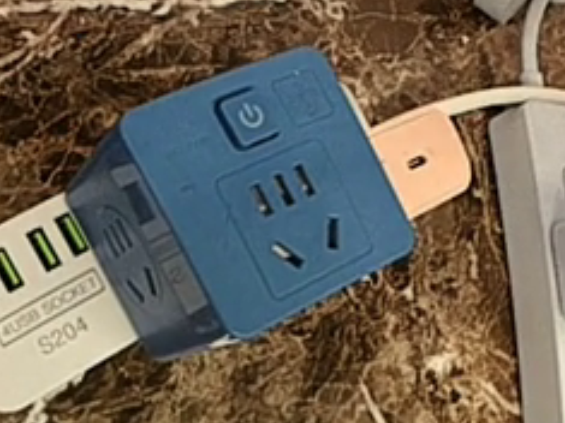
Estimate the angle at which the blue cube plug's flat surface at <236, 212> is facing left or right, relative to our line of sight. 24 deg right
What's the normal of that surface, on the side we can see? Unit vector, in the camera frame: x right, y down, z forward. (0.44, -0.24, -0.87)
